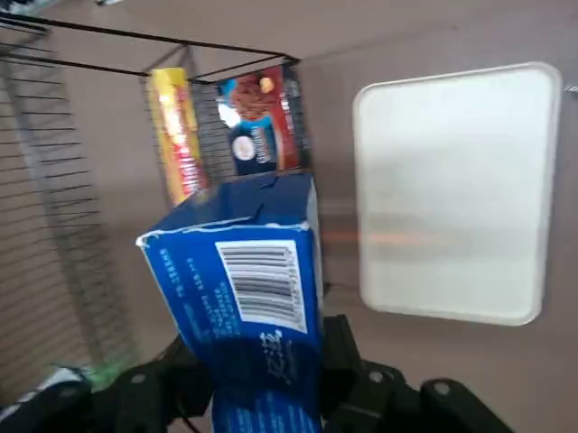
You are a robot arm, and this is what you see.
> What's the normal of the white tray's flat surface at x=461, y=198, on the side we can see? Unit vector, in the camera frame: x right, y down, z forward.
[-0.39, 0.25, -0.89]
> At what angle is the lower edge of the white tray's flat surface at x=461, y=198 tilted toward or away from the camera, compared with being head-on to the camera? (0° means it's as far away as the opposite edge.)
12° away from the camera
